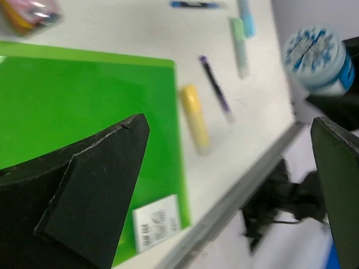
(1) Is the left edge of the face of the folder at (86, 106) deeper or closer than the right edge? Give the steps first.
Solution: Normal (right, down, forward): x=0.71, y=0.00, z=-0.71
Result: Closer
